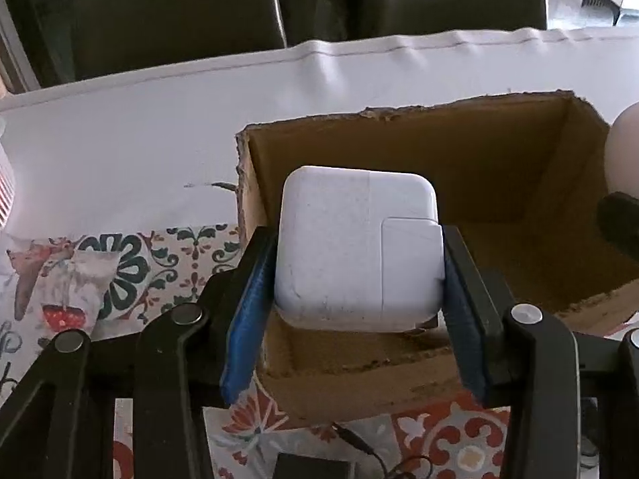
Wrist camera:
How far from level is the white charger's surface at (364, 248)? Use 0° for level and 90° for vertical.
17 deg
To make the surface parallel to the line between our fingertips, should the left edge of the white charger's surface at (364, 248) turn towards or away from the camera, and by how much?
Turn it away from the camera by 5 deg
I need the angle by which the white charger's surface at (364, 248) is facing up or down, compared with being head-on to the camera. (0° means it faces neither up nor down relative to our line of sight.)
Up by 15 deg
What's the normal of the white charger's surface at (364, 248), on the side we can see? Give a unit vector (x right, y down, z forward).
(0.03, -0.28, -0.96)
